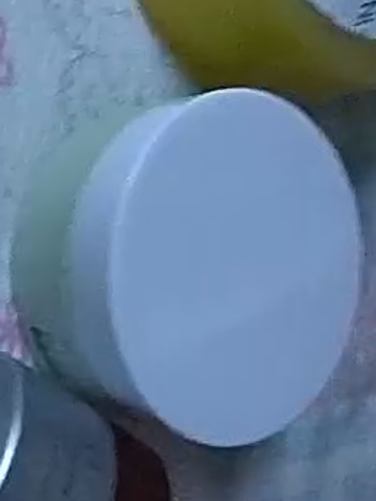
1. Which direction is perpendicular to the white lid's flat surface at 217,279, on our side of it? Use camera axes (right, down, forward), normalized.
x=0.60, y=0.00, z=-0.80
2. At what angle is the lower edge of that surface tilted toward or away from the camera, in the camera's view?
2 degrees away
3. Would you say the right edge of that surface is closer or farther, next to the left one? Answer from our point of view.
Farther
